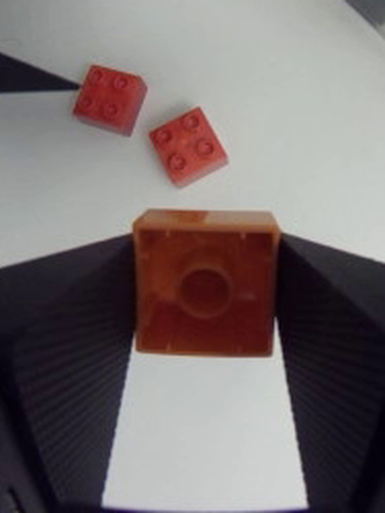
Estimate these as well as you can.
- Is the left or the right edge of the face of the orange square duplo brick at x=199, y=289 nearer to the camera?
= the right edge
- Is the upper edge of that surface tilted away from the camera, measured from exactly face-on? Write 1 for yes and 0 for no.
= 0
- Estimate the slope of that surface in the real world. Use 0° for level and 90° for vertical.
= 19°
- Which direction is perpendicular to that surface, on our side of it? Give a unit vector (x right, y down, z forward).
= x=-0.17, y=0.31, z=-0.93
